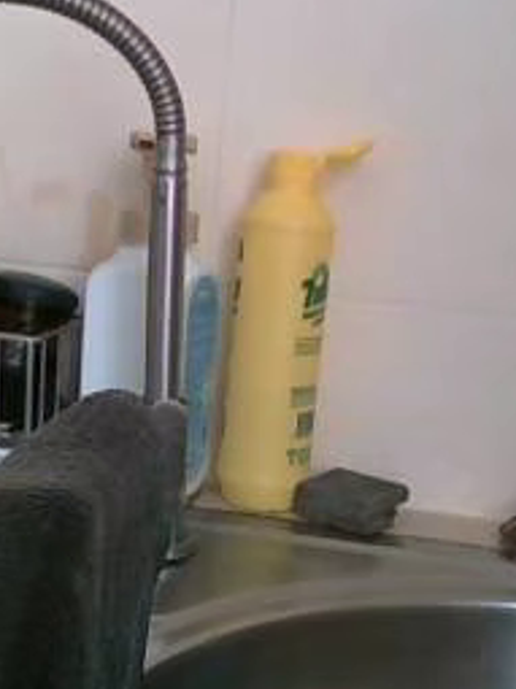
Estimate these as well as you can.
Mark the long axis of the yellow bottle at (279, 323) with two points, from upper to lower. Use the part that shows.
(295, 133) and (264, 510)

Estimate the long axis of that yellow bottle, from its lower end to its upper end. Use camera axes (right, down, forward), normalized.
[0.08, -0.99, -0.10]

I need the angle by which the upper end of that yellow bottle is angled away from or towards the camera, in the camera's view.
Towards the camera by 5 degrees

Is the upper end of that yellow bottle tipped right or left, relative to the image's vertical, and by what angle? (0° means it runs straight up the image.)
Right by 5 degrees

